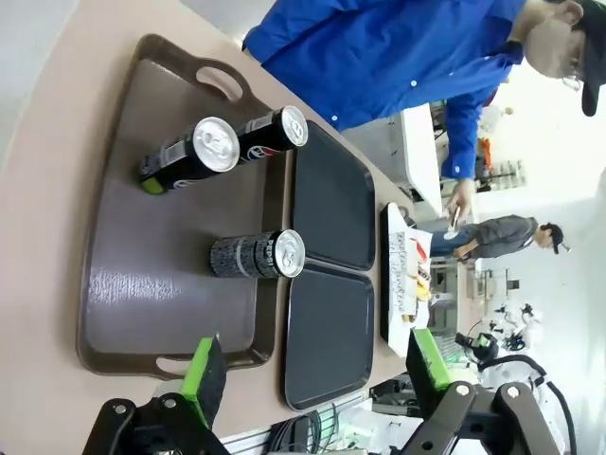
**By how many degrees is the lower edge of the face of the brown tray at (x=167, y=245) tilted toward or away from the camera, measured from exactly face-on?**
Toward the camera by 5°

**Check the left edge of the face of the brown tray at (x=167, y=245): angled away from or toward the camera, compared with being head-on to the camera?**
Toward the camera

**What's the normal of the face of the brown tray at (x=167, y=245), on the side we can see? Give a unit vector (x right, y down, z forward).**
(0.81, -0.11, -0.58)

